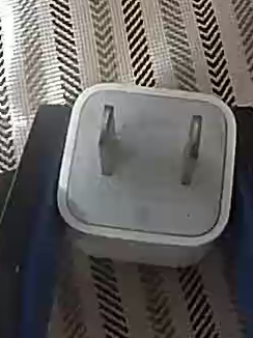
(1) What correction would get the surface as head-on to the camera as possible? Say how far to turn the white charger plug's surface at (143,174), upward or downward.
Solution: turn it 12° downward
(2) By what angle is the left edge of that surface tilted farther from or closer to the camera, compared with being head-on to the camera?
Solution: 3° closer to the camera
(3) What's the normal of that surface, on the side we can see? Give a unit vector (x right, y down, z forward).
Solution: x=0.03, y=-0.21, z=-0.98
